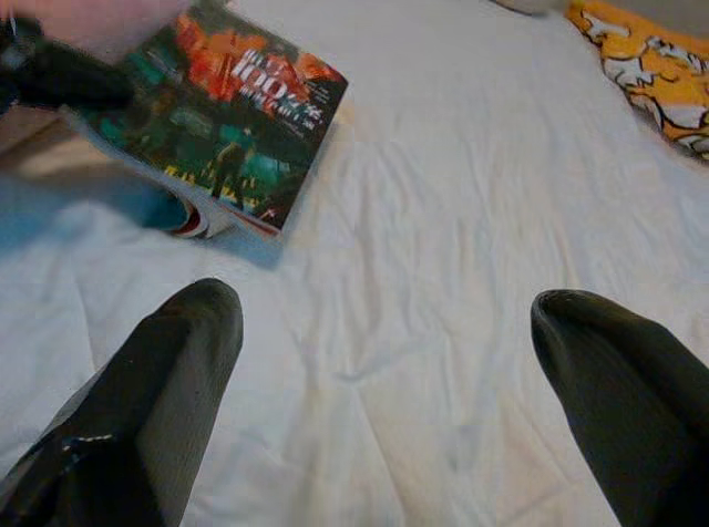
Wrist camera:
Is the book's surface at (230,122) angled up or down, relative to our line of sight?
up
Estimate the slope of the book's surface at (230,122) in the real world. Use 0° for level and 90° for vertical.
16°
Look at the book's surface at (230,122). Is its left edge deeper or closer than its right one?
closer
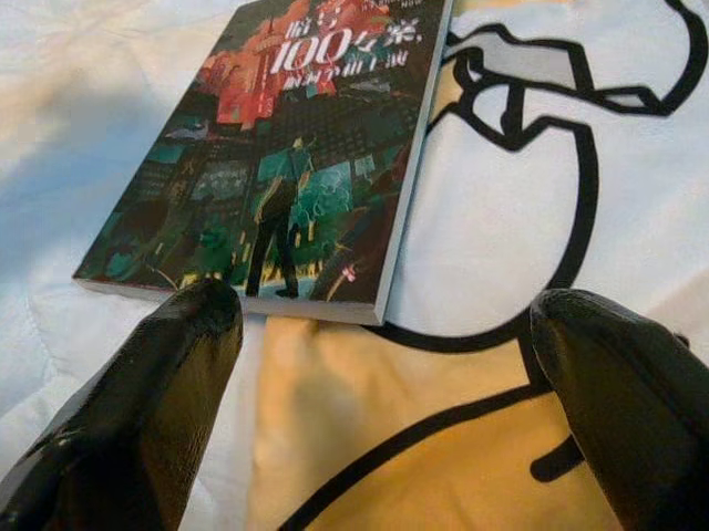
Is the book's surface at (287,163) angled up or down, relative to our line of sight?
up
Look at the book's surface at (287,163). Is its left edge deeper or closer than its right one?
deeper
